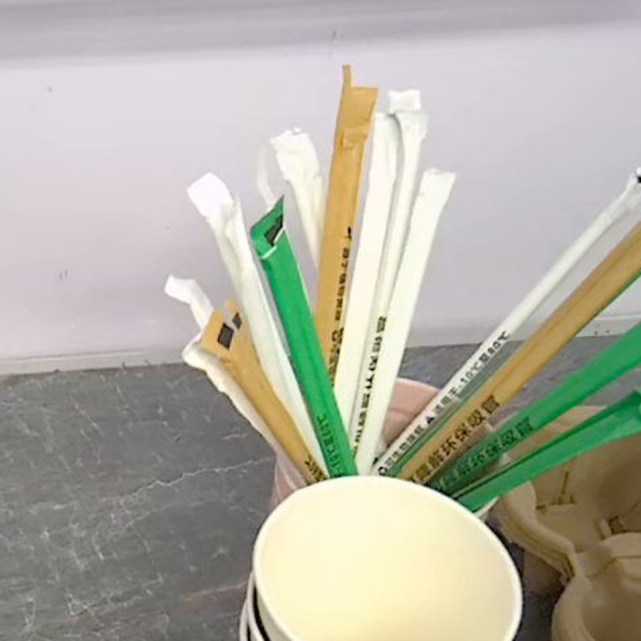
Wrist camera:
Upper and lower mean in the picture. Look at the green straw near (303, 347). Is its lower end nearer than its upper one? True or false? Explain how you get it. Ends: lower (343, 478); upper (261, 209)
Axis, upper to lower (right, down, forward): x=0.27, y=0.78, z=0.57
Result: false
